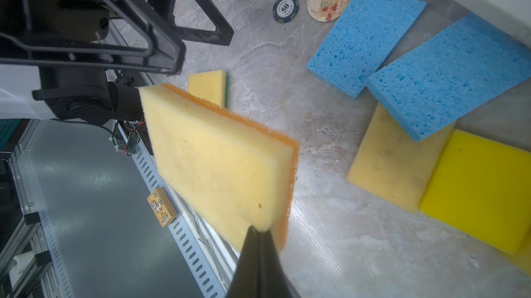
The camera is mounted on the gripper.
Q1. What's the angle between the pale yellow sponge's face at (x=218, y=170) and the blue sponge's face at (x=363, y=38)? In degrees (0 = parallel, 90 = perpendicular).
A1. 25°.

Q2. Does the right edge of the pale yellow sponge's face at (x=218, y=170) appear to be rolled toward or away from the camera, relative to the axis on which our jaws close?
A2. Toward.

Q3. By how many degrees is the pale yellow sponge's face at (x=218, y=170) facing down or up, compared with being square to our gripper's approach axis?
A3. 6° up.

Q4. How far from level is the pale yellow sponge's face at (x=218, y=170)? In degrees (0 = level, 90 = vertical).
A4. 25°.

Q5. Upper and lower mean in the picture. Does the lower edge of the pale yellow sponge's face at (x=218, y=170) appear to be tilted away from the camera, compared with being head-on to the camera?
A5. Yes.

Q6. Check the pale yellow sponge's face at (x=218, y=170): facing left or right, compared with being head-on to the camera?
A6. Left.

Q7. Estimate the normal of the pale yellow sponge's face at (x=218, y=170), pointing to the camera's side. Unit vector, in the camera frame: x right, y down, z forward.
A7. x=-0.54, y=0.37, z=-0.75

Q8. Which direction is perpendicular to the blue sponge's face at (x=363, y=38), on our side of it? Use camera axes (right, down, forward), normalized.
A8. x=-0.36, y=0.02, z=-0.93

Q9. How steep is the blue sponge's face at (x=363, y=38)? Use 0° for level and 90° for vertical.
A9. 1°.

